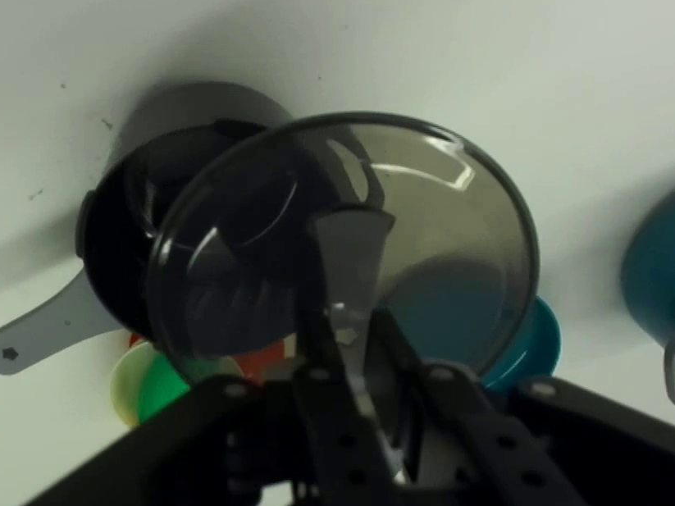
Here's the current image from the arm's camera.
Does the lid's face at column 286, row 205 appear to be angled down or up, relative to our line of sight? down
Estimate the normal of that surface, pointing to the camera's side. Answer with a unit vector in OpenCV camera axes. (0.14, 0.29, -0.94)
